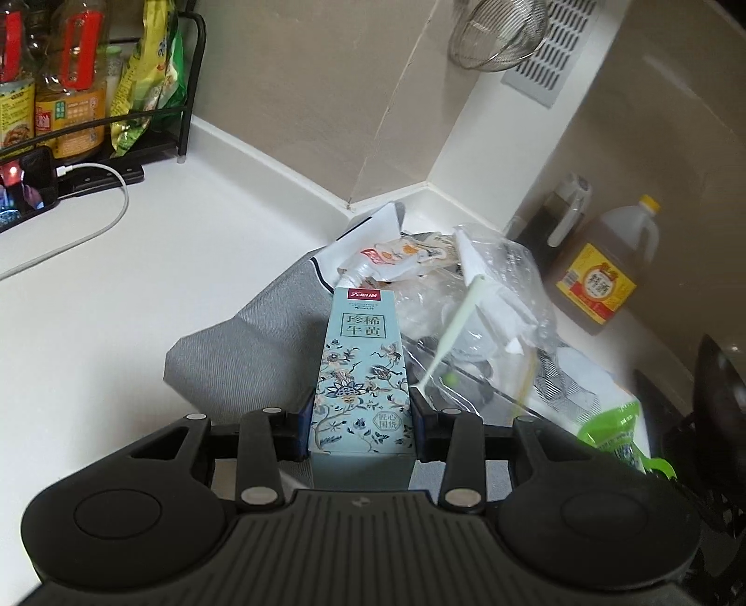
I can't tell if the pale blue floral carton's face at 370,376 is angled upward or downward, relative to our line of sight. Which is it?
up
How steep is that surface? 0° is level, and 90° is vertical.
23°
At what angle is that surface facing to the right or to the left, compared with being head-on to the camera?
right by 3°
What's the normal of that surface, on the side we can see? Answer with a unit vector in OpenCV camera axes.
(0.03, -0.88, -0.48)
